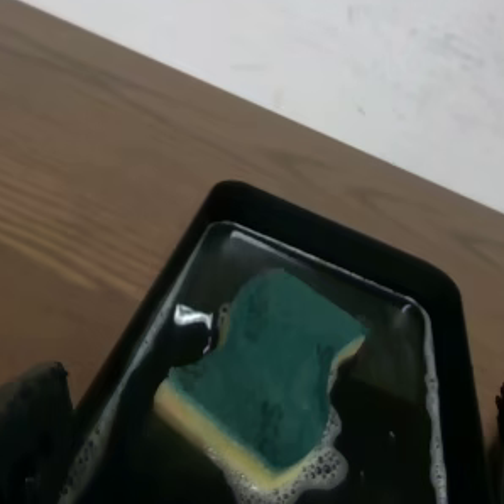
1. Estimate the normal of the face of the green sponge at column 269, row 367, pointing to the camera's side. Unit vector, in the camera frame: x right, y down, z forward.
[0.35, -0.71, -0.62]
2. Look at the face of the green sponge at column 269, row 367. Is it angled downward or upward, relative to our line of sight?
Up
